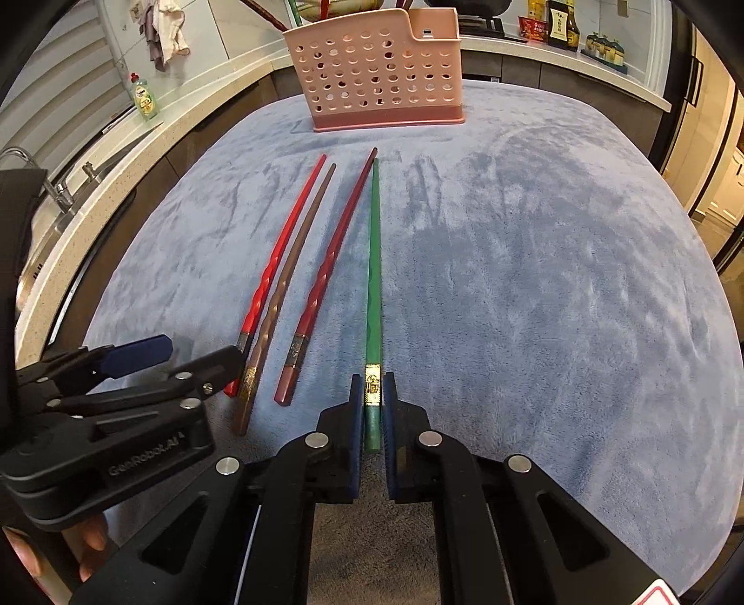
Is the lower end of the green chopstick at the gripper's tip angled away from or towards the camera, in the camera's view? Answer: towards
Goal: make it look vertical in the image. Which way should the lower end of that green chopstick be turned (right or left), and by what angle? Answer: turn it right by 1°
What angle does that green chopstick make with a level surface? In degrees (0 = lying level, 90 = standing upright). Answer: 6°
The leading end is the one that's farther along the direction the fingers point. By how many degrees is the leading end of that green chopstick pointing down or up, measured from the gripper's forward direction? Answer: up by 39°
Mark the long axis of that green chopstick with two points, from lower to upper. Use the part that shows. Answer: (372,452) and (376,158)
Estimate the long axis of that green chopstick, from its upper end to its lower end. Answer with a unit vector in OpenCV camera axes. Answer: [-0.02, 0.78, -0.62]
